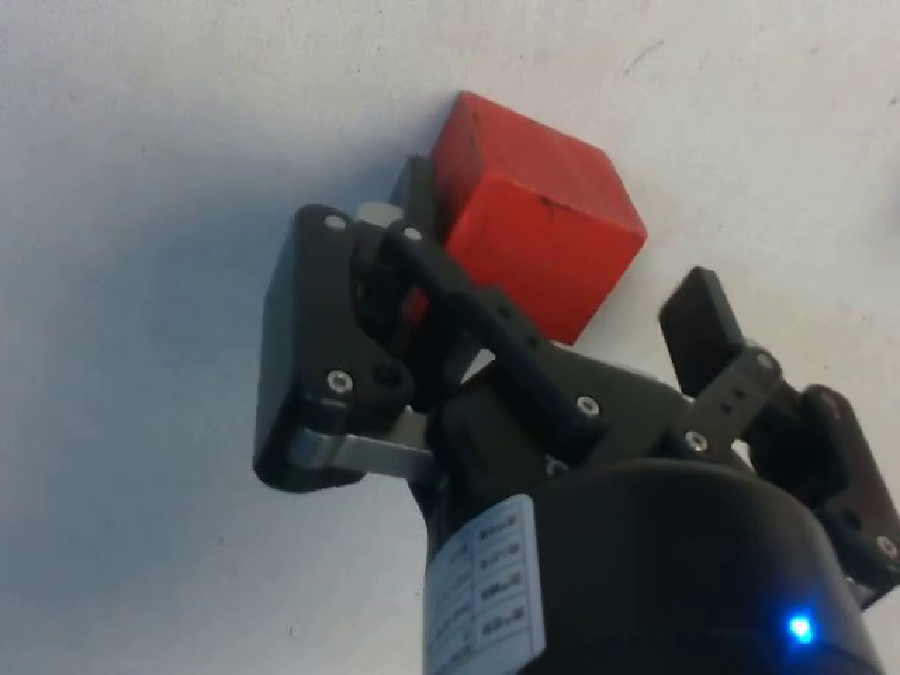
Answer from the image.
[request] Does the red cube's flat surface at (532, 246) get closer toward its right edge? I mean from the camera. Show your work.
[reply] Normal (right, down, forward): [0.10, 0.59, -0.80]
Result: No.
